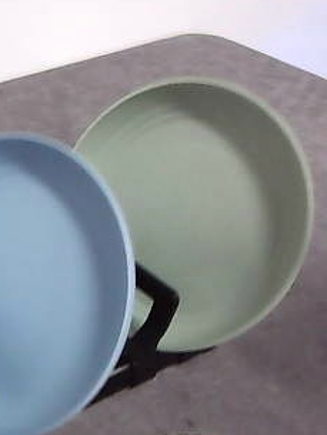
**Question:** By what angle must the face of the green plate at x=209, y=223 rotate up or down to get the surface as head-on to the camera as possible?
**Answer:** turn it down by 11 degrees

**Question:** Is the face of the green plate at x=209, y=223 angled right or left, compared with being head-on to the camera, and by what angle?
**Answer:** left by 22 degrees

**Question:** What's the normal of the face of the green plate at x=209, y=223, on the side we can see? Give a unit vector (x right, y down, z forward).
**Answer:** [-0.42, -0.18, -0.89]

